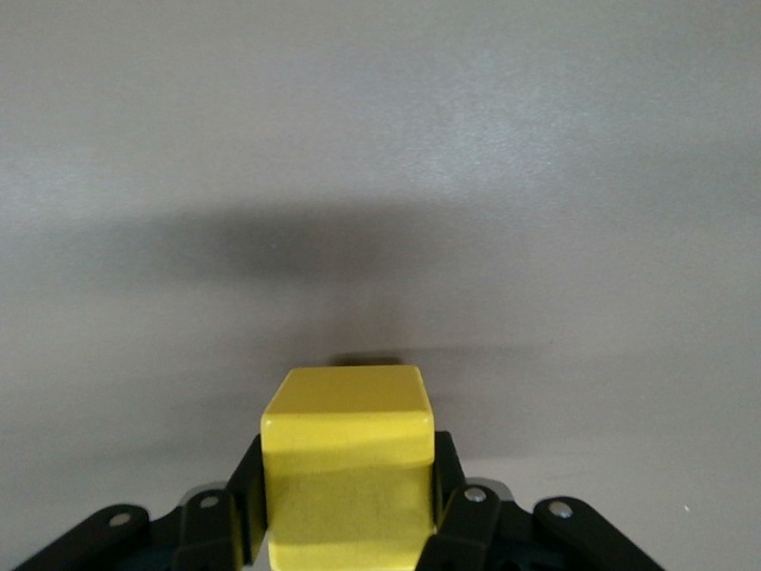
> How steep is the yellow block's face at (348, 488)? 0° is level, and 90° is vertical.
7 degrees
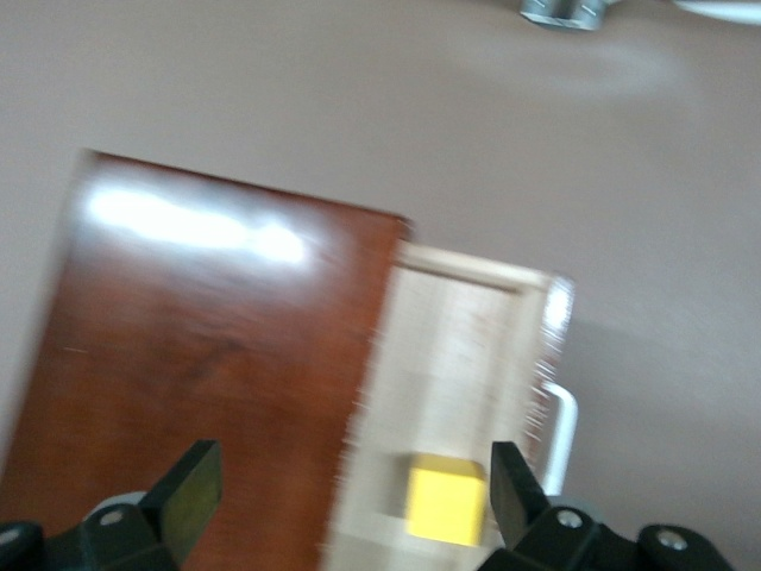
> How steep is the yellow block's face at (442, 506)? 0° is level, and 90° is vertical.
3 degrees
